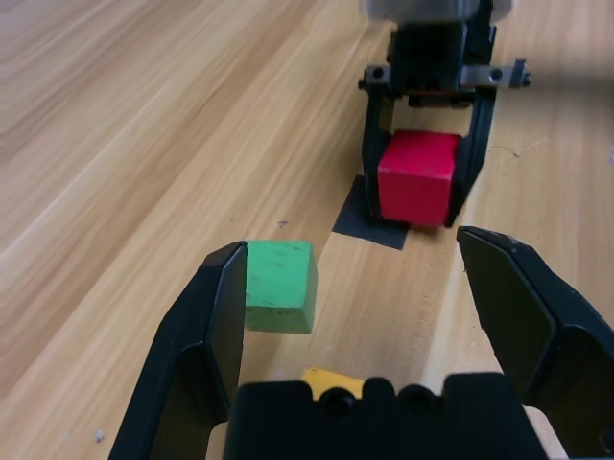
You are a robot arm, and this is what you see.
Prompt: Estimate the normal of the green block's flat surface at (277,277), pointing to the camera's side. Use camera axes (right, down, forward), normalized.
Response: x=-0.11, y=-0.53, z=-0.84

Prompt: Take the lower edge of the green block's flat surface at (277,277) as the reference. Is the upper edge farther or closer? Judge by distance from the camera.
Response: farther

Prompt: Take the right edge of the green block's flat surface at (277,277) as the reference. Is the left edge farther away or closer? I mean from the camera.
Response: farther away

